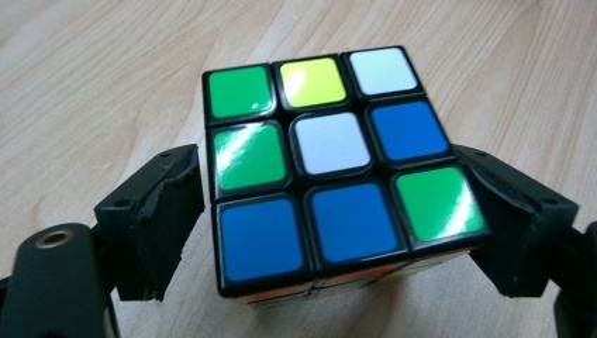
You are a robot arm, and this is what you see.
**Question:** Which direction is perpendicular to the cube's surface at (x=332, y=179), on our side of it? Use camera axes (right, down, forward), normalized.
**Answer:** (0.03, -0.44, -0.90)

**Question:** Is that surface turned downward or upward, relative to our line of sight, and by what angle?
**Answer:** 24° up

